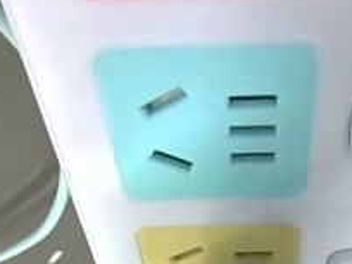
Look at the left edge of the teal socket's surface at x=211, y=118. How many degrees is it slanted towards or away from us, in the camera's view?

3° away.

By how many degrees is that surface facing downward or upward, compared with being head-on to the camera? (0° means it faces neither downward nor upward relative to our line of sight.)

44° down.

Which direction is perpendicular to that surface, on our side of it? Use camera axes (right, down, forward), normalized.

x=-0.06, y=0.70, z=-0.71

